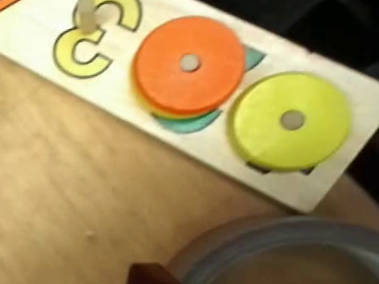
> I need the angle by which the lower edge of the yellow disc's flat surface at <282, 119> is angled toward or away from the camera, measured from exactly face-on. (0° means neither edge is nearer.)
Toward the camera by 6°
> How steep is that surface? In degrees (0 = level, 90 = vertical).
1°
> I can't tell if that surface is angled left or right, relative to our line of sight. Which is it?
Right
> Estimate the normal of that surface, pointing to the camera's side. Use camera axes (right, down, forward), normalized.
x=0.13, y=-0.07, z=-0.99
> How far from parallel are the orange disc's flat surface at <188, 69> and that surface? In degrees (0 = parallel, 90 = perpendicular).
1°
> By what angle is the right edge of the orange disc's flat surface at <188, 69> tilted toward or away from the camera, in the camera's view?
Away from the camera by 6°
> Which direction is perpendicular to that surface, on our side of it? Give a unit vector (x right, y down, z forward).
x=0.12, y=-0.06, z=-0.99
